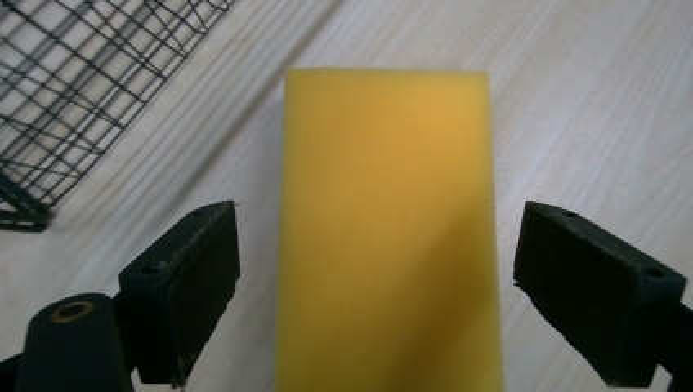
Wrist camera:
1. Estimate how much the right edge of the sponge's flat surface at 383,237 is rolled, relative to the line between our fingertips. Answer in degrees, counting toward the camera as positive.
-1
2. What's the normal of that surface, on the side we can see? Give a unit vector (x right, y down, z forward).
[0.02, -0.14, -0.99]
